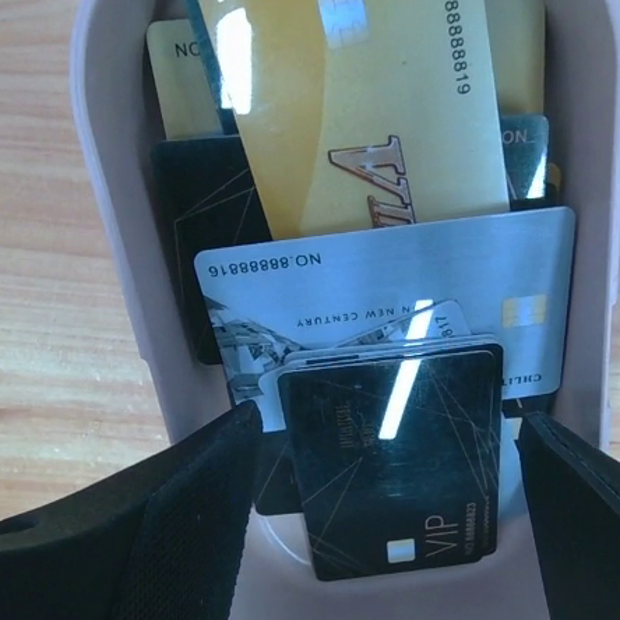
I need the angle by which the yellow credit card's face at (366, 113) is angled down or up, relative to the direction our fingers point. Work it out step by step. Normal (right, down, forward): x=-0.04, y=0.39, z=-0.92
Fingers: x=0.11, y=-0.73, z=0.67
Result: 24 deg up
